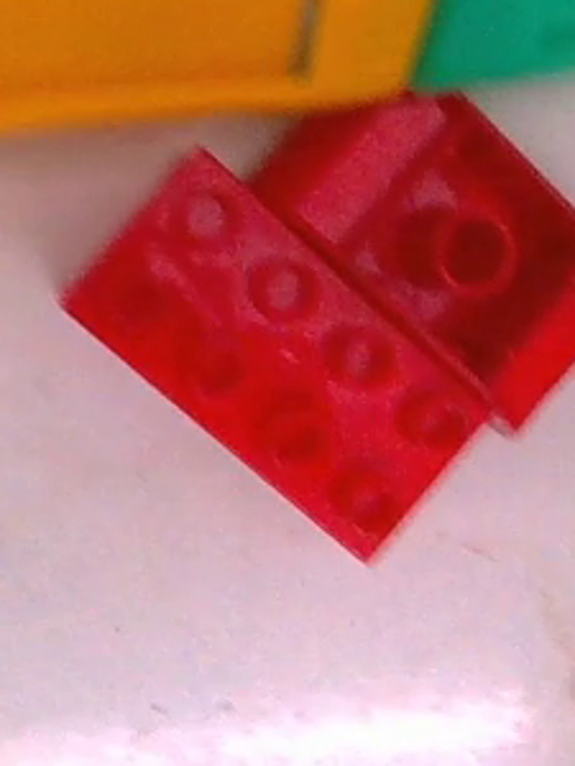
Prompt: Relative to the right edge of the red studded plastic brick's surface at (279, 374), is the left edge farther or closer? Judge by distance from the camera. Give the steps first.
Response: Normal (right, down, forward): [0.17, 0.21, -0.96]
Result: Closer.

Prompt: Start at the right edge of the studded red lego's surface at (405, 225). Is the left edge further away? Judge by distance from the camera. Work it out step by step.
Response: Normal (right, down, forward): [0.20, 0.18, -0.96]
Result: No.

